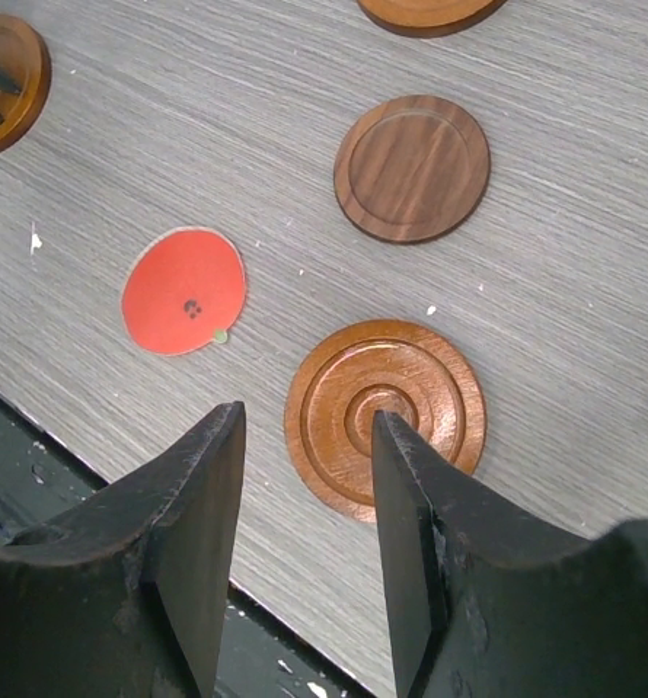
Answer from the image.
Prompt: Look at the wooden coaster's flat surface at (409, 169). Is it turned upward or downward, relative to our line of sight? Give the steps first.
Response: Normal (right, down, forward): [-0.27, -0.15, -0.95]
Result: Up

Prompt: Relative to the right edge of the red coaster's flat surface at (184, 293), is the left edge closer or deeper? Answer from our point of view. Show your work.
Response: Normal (right, down, forward): [-0.27, -0.16, -0.95]
Result: Deeper

